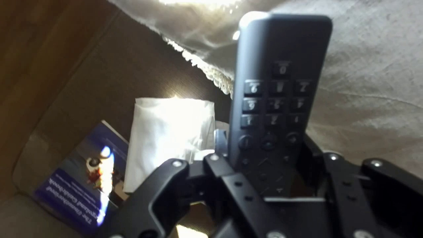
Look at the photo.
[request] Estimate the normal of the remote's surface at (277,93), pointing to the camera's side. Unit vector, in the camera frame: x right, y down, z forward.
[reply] x=0.05, y=0.46, z=-0.89
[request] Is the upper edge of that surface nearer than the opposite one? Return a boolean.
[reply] true
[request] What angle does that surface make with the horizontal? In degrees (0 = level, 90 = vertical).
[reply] 21 degrees
